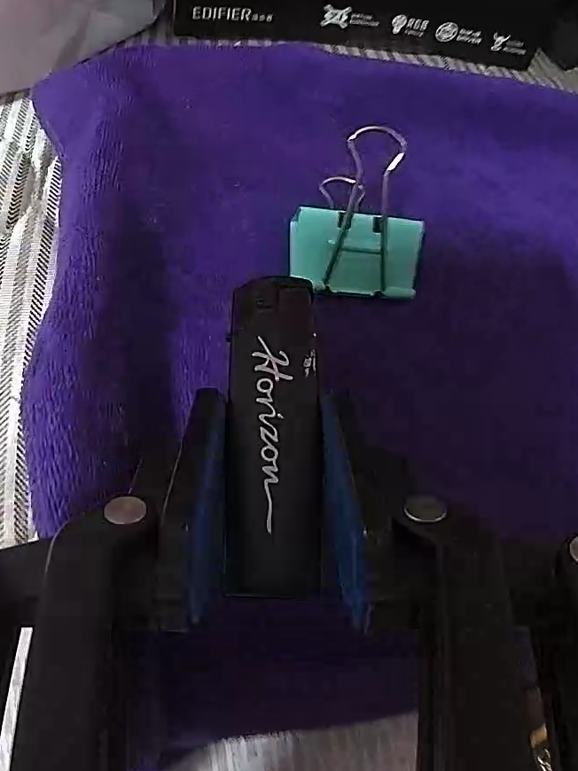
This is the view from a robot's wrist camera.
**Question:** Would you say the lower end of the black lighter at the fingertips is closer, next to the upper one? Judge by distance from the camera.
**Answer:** yes

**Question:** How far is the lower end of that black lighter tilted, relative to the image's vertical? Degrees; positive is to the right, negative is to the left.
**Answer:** -2

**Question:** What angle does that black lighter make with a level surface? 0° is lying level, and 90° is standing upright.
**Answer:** 3 degrees

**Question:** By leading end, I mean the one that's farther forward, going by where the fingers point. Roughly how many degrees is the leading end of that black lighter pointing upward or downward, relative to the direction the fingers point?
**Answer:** 44 degrees up

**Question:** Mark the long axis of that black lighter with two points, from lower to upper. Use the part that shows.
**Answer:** (x=268, y=596) and (x=281, y=277)

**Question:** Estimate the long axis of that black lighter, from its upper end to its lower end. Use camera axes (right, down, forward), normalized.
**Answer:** (-0.03, 0.95, -0.32)

